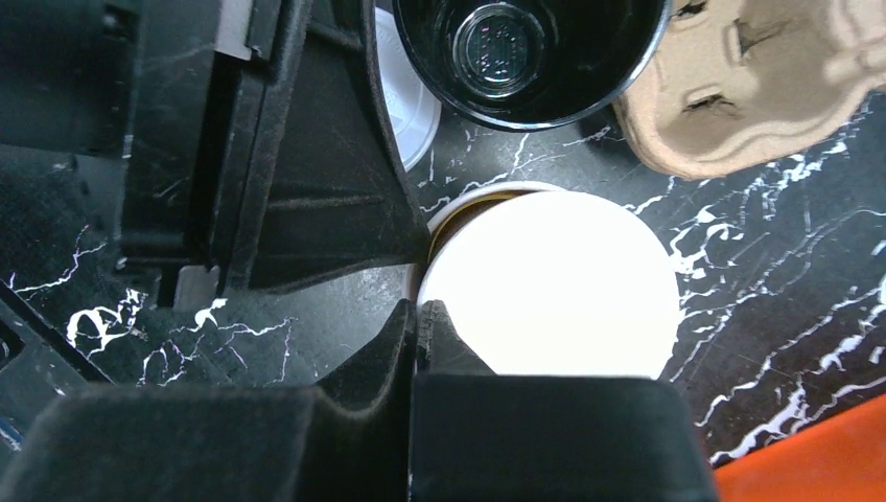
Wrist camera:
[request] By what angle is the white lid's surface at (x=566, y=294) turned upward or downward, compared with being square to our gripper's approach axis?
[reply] 40° upward
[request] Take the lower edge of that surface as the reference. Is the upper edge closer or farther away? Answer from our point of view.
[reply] closer
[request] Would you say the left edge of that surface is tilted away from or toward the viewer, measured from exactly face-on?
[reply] toward the viewer
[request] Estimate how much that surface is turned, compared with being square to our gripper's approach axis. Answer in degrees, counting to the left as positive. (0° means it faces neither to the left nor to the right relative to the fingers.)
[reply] -10
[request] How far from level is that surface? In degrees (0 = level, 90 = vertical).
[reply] 8°
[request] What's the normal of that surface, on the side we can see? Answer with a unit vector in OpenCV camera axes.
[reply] x=0.14, y=0.17, z=-0.98
